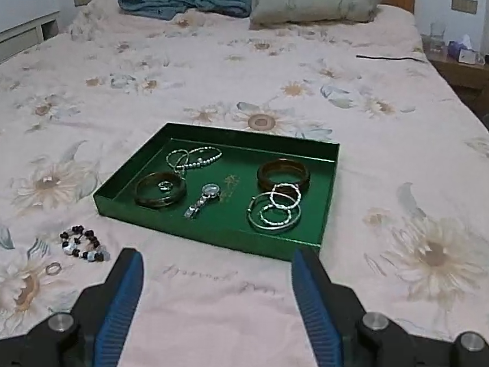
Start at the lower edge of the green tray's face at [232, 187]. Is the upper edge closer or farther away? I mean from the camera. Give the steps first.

Normal (right, down, forward): x=-0.03, y=-0.79, z=-0.61
Result: farther away

